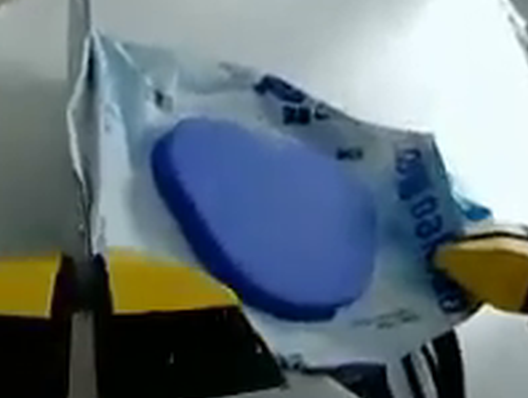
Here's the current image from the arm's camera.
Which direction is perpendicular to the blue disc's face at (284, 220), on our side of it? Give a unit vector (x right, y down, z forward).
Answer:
(0.69, -0.37, -0.62)
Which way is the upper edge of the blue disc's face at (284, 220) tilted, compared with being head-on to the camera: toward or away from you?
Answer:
away
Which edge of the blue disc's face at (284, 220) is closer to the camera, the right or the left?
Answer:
left
